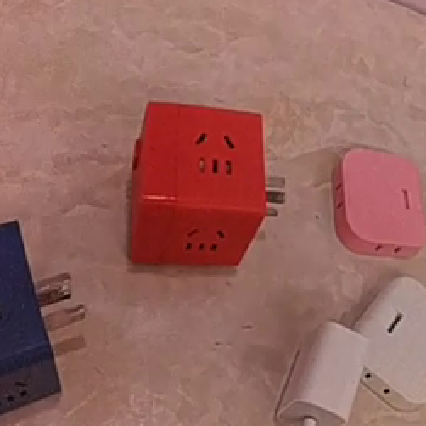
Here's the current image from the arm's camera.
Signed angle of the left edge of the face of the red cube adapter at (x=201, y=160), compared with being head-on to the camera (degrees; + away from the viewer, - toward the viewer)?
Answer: -13
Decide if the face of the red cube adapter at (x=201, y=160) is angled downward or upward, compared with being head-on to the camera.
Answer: Upward.
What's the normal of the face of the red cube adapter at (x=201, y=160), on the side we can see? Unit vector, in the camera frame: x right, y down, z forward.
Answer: [0.19, -0.49, -0.85]
